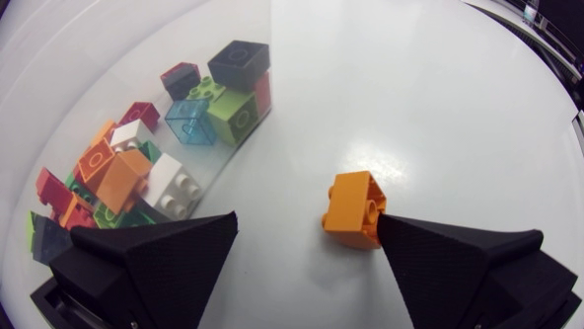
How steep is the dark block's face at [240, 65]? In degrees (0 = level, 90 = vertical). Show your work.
Normal (right, down, forward): (0.89, 0.38, -0.25)
Up: (-0.09, -0.53, -0.84)
Result: 86 deg
